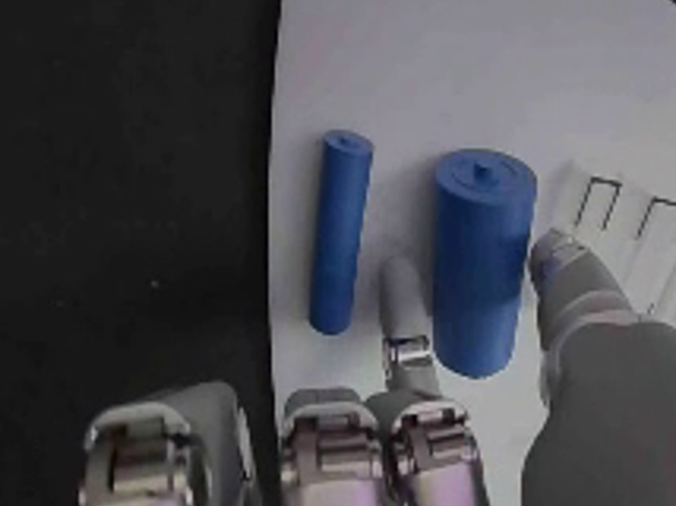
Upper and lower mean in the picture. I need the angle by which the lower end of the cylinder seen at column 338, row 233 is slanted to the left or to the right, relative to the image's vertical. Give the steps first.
Ends: lower column 329, row 333; upper column 351, row 132
Result: 6 deg to the left

